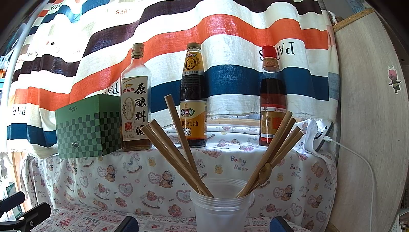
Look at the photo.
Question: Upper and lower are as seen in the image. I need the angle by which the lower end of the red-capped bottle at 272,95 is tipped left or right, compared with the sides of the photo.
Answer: 1° left

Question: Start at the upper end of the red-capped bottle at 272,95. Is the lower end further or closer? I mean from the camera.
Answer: closer

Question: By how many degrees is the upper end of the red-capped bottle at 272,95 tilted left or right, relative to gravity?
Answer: 3° right

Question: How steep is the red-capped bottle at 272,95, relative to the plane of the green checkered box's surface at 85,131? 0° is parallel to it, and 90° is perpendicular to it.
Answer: 6°

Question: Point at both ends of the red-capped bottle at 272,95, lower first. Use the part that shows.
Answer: 268,146 and 270,45

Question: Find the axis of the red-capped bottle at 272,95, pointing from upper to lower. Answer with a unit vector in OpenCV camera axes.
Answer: (-0.08, 0.99, -0.11)

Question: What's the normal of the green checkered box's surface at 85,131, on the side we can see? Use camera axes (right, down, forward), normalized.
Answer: (-0.02, 0.00, -1.00)

